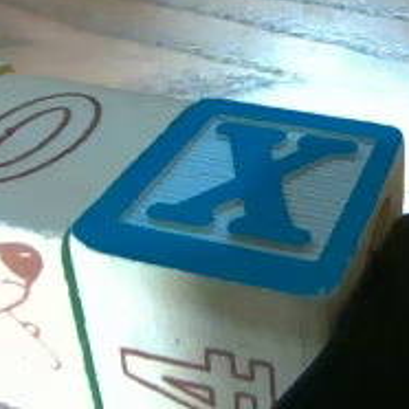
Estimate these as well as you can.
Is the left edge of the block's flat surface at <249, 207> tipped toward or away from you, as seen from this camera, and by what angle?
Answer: Away from me by 10 deg
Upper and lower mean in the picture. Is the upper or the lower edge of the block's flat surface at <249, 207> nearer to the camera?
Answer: The lower edge
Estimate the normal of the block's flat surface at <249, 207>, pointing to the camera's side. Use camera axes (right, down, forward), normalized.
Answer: [-0.15, -0.74, -0.66]
